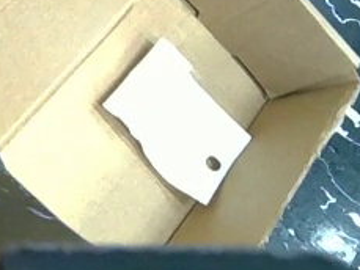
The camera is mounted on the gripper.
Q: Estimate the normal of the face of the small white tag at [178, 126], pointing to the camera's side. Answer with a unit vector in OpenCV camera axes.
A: (0.54, -0.11, -0.84)
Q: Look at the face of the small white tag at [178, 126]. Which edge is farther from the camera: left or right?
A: right
